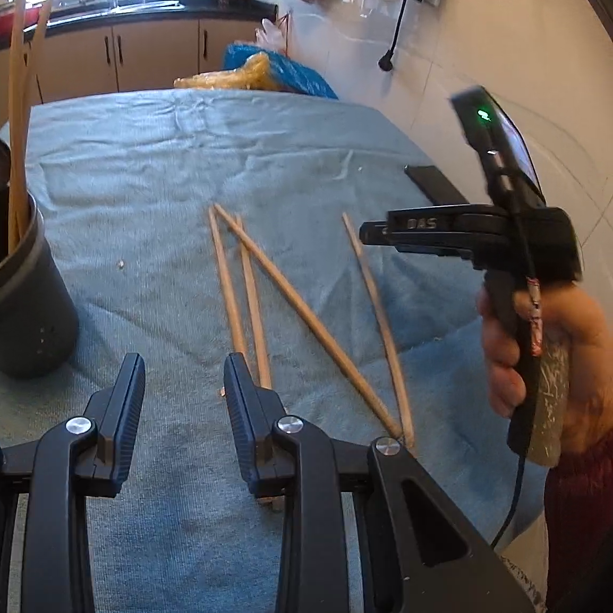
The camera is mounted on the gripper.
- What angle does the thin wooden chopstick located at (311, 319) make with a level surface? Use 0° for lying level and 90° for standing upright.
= 0°.
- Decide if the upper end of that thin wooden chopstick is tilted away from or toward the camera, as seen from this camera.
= Away from the camera.
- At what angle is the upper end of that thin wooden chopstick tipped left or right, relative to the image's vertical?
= Left by 38°.
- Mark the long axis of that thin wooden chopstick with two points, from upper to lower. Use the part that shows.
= (214, 204) and (397, 438)
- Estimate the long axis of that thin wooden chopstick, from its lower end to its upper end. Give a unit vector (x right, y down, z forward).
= [-0.61, -0.74, 0.28]
